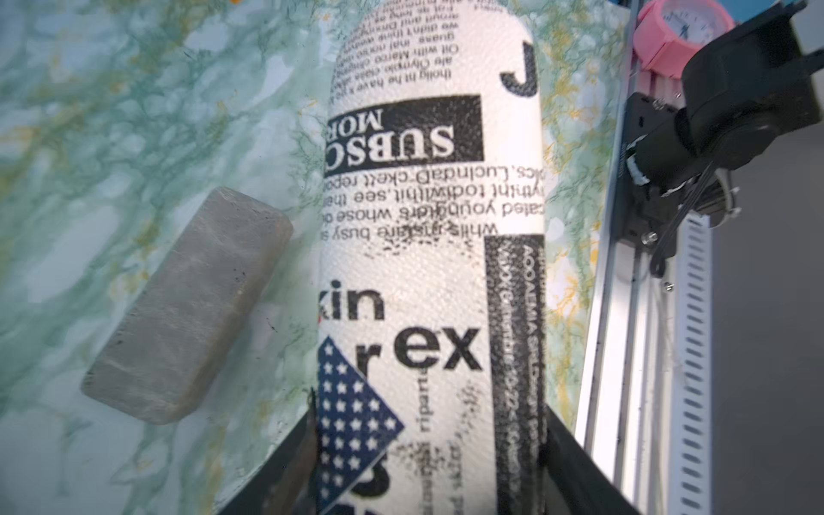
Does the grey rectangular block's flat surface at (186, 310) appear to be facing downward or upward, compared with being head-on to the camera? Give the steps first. Normal (right, down, forward): x=0.08, y=-0.26, z=-0.96
Result: up
